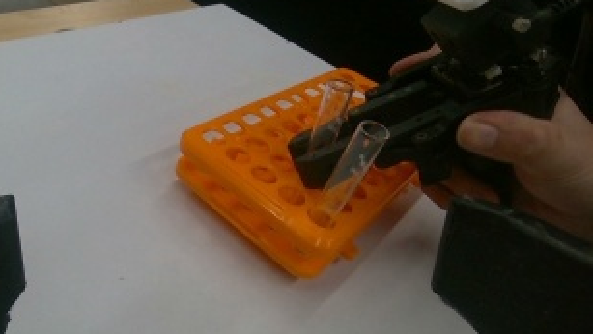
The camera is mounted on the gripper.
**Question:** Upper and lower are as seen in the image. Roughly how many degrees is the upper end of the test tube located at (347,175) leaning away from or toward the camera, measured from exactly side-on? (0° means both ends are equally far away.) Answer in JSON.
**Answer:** {"direction": "toward", "degrees": 39}

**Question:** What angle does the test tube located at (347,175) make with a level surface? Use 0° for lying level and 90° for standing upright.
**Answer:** 84°

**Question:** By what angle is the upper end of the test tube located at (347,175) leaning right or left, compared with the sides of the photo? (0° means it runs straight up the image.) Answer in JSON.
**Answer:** {"direction": "right", "degrees": 32}

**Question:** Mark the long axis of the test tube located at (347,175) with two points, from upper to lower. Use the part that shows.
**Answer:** (379,123) and (317,224)

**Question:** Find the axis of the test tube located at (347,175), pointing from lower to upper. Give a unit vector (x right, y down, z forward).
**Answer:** (0.32, -0.70, -0.64)

